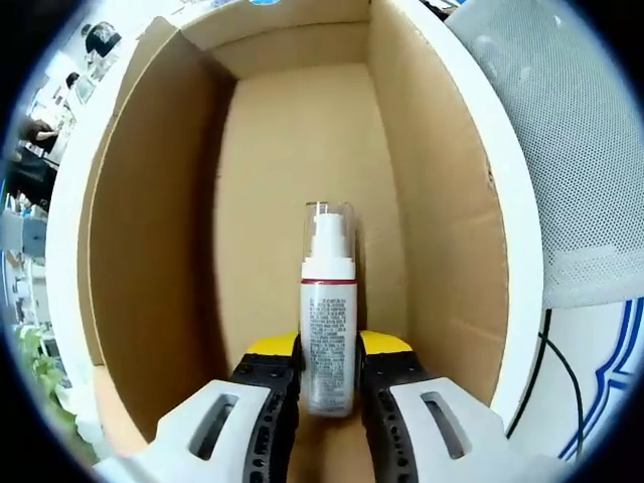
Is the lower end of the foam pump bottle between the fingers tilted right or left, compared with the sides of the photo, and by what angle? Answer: 1 degree left
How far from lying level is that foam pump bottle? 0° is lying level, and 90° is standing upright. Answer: 14 degrees
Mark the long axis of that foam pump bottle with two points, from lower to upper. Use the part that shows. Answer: (327, 417) and (329, 202)
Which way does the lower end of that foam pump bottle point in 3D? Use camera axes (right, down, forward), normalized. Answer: x=-0.02, y=0.94, z=-0.34
